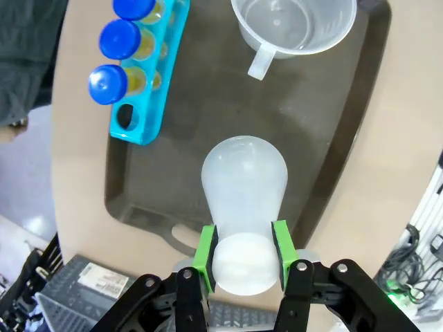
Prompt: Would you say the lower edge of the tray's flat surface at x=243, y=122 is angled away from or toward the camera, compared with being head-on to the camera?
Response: away from the camera

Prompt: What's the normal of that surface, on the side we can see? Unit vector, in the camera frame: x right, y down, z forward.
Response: [-0.09, 0.36, -0.93]

